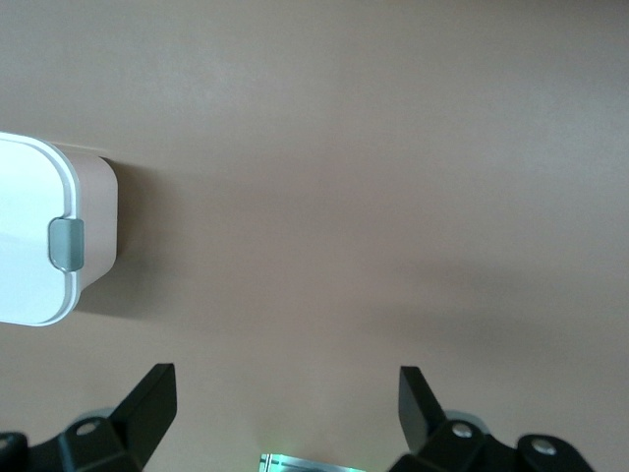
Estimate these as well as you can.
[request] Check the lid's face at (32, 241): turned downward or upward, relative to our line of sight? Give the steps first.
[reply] Normal (right, down, forward): (-0.04, 0.21, -0.98)
Result: downward
